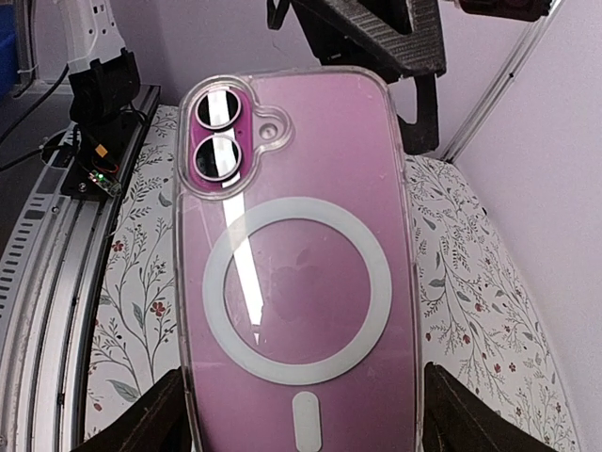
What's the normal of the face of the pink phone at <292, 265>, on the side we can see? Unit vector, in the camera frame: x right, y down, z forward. [0.00, -0.16, -0.99]
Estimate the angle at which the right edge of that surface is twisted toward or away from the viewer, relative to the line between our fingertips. 1 degree away from the viewer
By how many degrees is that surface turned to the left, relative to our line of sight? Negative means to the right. 2
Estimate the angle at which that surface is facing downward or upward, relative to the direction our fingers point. 35 degrees upward
